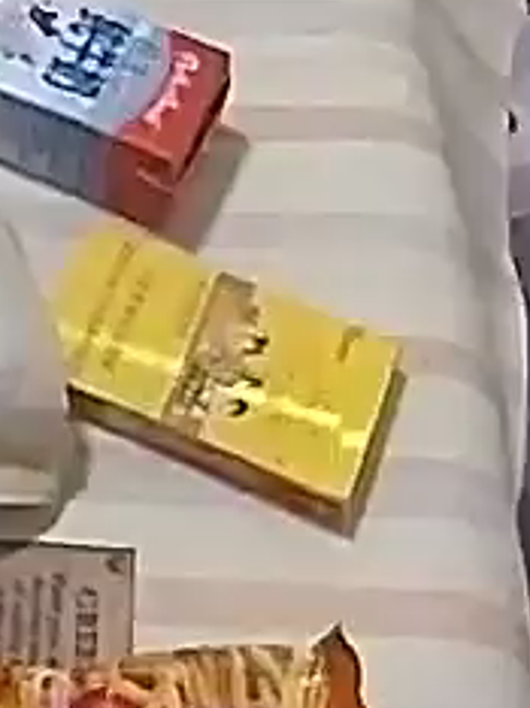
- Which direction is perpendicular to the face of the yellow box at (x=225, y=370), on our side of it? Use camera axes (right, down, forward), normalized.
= (0.14, -0.54, -0.83)
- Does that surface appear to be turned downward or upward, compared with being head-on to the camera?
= Up
